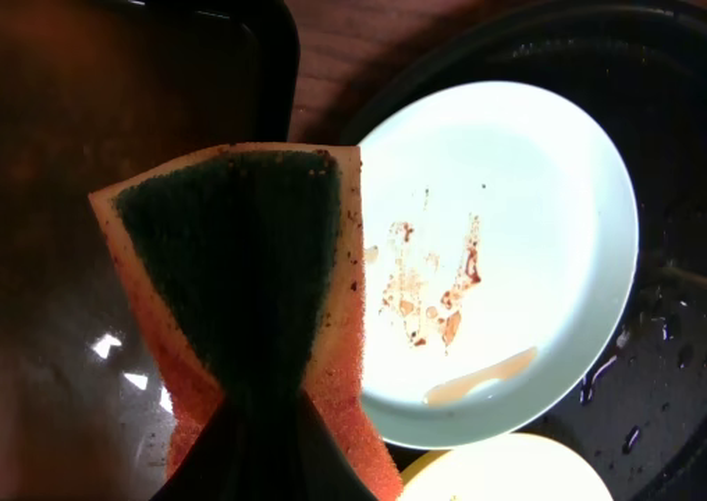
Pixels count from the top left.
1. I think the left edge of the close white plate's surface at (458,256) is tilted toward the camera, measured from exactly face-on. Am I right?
yes
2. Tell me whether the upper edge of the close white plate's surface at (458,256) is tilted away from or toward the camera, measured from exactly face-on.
toward the camera
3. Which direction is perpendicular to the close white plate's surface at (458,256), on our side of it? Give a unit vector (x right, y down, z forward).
(0.35, 0.24, -0.90)
